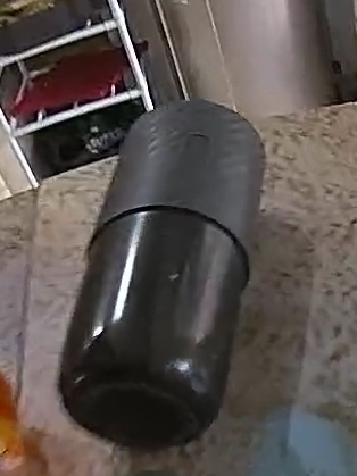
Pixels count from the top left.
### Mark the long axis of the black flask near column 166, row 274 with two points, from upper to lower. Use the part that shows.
column 207, row 101 and column 132, row 450

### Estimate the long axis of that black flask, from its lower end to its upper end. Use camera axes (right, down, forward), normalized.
x=0.15, y=-0.75, z=0.64

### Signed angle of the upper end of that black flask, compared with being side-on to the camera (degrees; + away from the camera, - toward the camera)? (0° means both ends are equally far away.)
40

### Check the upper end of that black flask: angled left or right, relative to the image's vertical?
right

